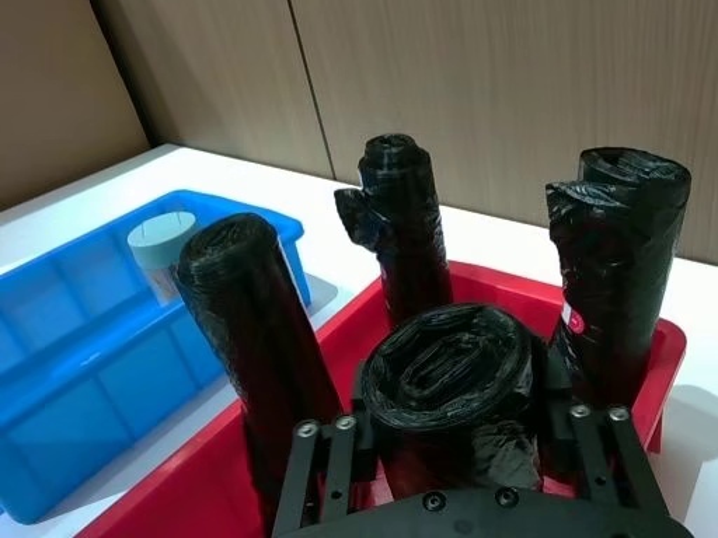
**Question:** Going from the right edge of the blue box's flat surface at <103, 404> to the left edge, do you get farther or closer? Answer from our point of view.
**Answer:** closer

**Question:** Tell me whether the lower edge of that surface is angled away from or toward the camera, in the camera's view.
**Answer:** away from the camera

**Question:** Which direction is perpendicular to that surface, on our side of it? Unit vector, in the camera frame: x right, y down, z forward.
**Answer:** (0.74, 0.28, -0.61)

